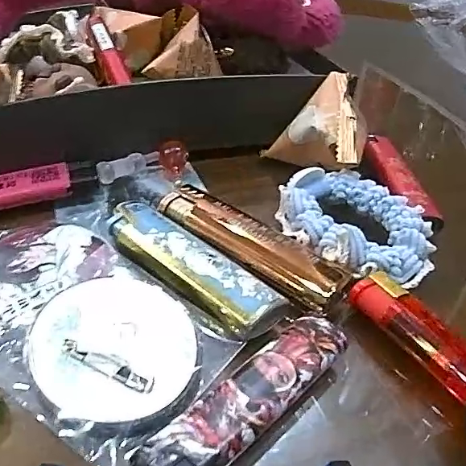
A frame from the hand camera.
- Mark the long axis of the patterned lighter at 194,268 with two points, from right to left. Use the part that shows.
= 273,327 and 114,211
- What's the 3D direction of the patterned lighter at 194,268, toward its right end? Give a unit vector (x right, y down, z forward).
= x=0.73, y=0.48, z=-0.49
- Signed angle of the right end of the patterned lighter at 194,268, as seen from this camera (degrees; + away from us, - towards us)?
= -32
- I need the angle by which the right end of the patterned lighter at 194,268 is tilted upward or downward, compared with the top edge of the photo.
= Down by 36°
